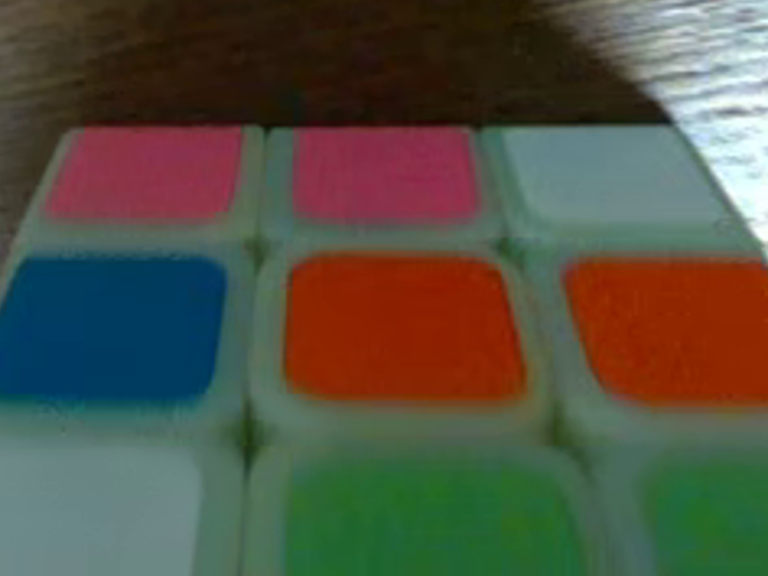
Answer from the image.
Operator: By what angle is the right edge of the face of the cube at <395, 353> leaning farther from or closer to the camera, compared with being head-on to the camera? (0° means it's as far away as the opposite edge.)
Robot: 6 deg farther
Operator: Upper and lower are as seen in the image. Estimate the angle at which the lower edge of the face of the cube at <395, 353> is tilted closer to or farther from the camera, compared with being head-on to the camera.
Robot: 45 deg closer
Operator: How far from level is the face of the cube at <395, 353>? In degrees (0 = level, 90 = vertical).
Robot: 85 deg
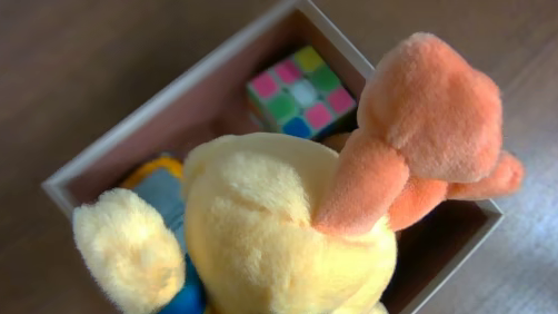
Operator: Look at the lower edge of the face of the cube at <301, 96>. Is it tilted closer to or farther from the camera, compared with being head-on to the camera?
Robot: closer
